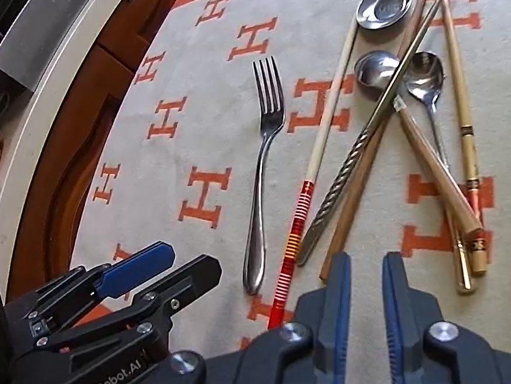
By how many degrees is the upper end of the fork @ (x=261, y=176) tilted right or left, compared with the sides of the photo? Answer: 6 degrees right
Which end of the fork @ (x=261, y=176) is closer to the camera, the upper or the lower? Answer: The lower end
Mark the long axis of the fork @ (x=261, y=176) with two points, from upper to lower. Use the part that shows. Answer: (x=278, y=57) and (x=252, y=295)
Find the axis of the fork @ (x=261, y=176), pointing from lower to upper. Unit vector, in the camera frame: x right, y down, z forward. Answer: (0.10, -0.94, 0.32)
